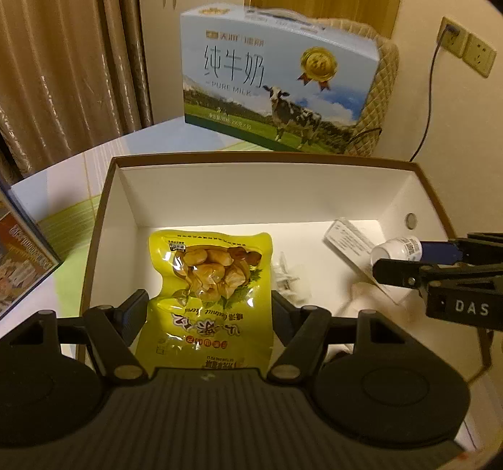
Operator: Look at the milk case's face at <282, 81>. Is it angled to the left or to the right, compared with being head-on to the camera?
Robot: To the left.
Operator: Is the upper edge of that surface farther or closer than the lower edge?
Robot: Closer.
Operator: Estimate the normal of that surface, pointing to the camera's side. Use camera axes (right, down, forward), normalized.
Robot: (-0.37, 0.74, -0.55)
